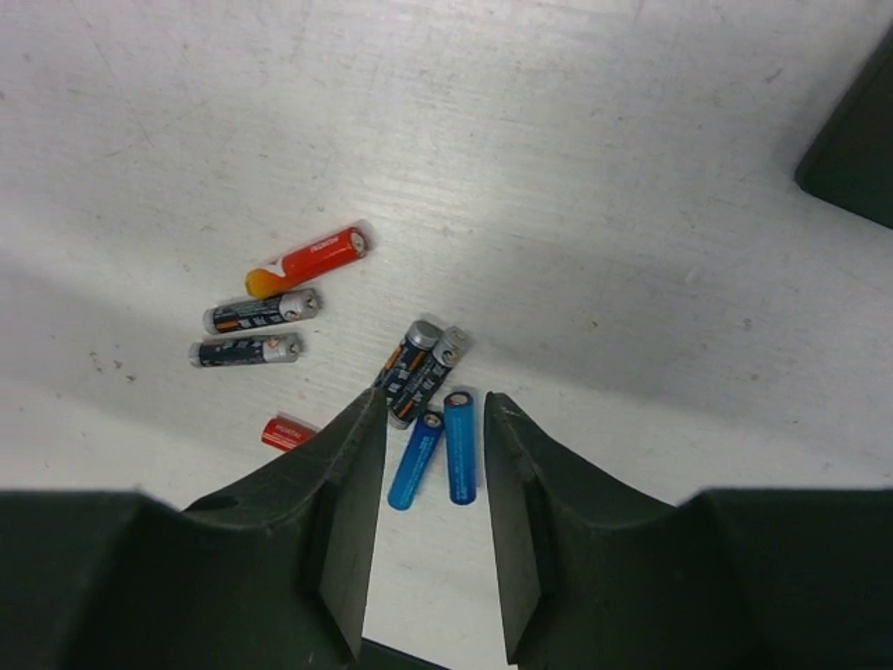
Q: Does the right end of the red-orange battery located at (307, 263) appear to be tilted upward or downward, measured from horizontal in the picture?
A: Up.
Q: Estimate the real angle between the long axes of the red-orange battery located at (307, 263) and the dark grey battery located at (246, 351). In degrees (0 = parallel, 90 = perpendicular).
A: 13°.
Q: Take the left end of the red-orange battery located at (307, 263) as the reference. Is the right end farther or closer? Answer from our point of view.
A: Closer.
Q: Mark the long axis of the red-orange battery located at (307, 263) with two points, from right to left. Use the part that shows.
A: (366, 238) and (246, 290)
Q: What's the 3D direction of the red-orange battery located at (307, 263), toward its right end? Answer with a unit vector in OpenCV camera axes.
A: x=0.88, y=-0.29, z=-0.37
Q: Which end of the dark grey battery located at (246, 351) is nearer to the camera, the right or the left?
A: Right.
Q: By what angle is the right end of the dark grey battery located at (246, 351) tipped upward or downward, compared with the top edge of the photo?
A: 5° up.
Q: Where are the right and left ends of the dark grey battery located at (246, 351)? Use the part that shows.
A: (299, 346) and (190, 356)
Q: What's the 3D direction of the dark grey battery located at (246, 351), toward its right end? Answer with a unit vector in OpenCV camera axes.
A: x=0.95, y=-0.09, z=-0.30
